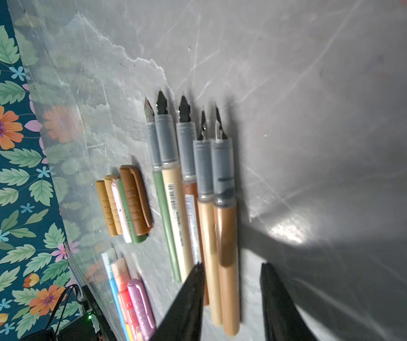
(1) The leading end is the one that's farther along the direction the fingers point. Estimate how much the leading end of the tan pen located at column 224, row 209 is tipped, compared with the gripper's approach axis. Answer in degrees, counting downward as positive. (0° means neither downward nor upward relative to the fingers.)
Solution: -73
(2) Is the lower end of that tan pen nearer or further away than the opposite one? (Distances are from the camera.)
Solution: further away
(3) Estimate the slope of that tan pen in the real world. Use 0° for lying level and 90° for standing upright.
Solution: 3 degrees
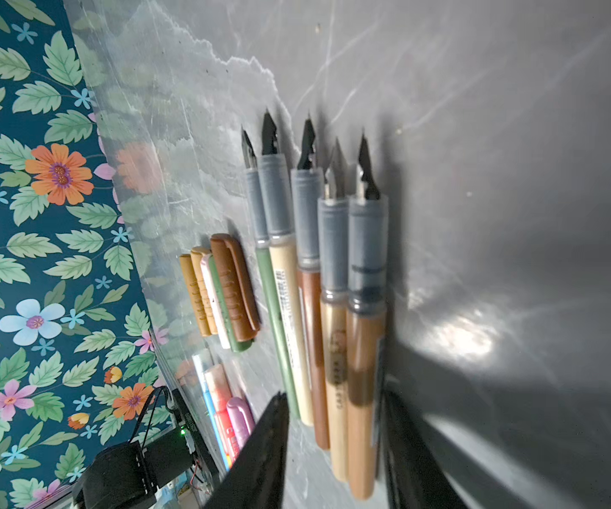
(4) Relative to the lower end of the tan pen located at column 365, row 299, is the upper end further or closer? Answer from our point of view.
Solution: closer
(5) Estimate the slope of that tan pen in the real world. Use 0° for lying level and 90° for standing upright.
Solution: 3 degrees
